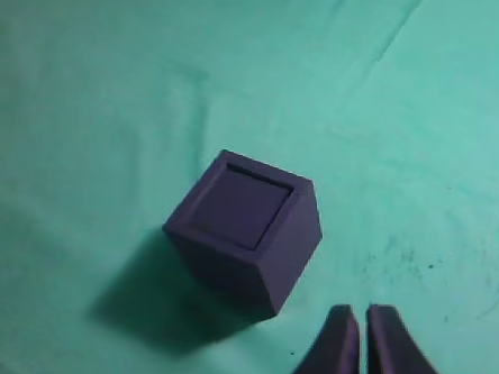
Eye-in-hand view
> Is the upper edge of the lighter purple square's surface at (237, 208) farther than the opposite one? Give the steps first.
Normal (right, down, forward): x=-0.18, y=-0.61, z=-0.77
Result: Yes
